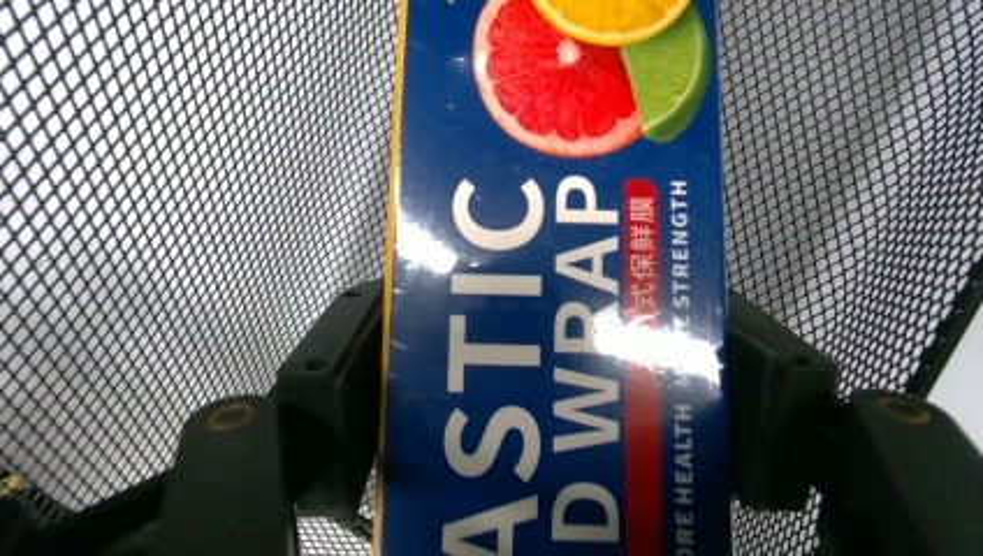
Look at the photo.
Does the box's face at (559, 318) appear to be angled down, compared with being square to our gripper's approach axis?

No

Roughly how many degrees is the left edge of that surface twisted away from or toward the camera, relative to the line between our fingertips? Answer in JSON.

{"direction": "away", "degrees": 2}

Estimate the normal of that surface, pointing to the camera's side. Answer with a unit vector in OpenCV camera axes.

(-0.03, -0.11, -0.99)

